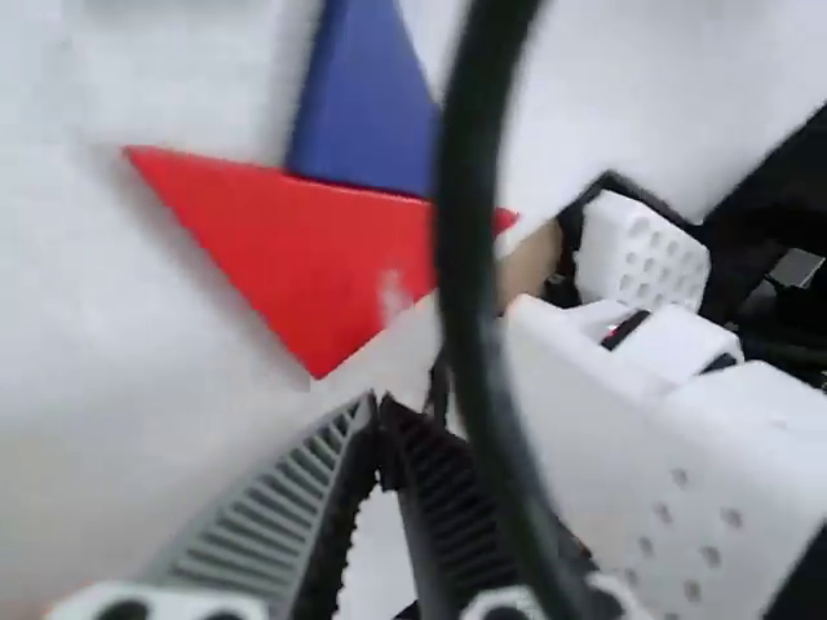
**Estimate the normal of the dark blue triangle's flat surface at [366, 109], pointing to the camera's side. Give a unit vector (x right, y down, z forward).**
[0.49, 0.38, -0.78]

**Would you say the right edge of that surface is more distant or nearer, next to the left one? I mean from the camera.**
More distant

